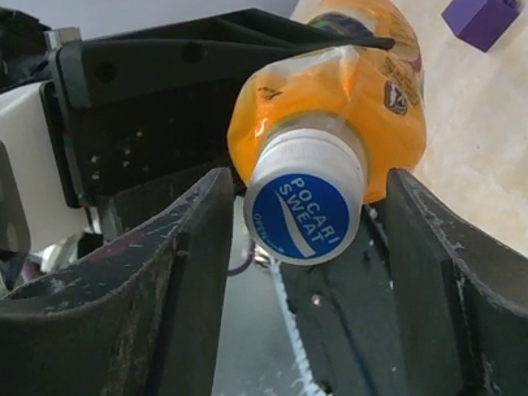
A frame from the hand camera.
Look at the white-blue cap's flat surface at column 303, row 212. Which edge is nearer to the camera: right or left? right
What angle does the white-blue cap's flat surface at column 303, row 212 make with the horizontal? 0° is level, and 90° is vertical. 63°
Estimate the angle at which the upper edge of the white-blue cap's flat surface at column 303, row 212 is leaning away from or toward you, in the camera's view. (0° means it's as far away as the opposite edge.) toward by 27°
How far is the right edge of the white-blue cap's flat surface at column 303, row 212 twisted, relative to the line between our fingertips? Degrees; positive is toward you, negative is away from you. 7
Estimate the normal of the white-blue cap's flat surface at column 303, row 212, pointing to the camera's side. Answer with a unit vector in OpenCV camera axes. x=-0.21, y=0.43, z=-0.88
